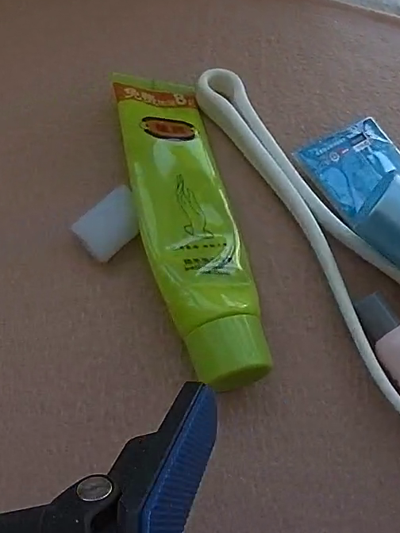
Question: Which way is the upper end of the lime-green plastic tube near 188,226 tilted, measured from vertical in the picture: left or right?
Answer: left

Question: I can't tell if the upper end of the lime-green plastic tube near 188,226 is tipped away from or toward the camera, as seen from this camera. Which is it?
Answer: away

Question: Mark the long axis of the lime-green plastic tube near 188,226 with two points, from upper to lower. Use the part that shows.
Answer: 145,65 and 241,386

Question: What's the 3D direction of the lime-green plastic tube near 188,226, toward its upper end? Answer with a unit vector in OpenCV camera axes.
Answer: (-0.26, -0.83, 0.49)

